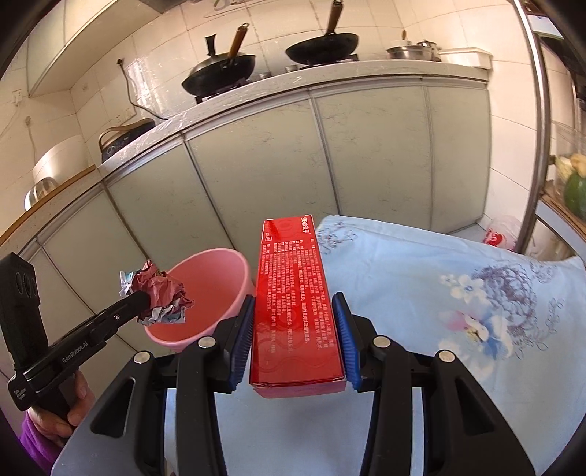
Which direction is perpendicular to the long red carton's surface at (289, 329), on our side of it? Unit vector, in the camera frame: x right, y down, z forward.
(-0.15, -0.80, -0.58)
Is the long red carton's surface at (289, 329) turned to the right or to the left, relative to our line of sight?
to the left
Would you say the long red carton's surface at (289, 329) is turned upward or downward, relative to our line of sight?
upward
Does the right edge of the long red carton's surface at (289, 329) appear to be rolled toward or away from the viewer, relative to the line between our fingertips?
toward the viewer
